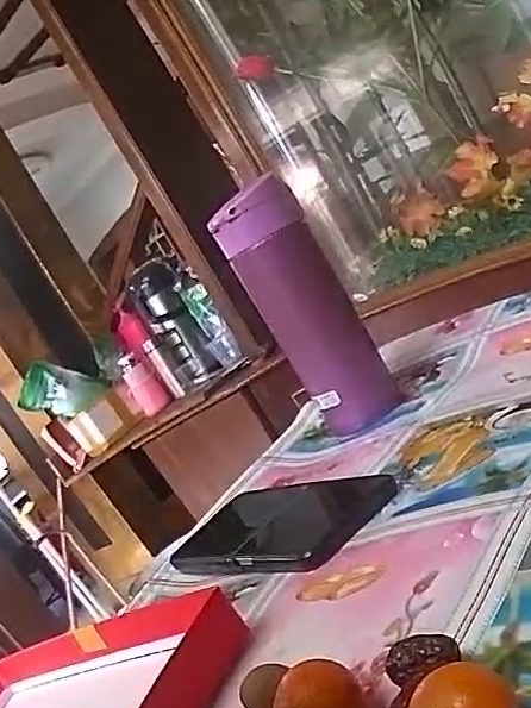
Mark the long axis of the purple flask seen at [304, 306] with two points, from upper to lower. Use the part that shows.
[237, 192] and [372, 423]
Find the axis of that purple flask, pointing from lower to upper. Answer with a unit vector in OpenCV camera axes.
[-0.52, -0.85, -0.09]
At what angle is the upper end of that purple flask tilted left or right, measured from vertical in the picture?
30 deg left
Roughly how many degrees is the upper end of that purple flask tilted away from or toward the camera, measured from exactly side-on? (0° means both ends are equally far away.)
4 deg toward
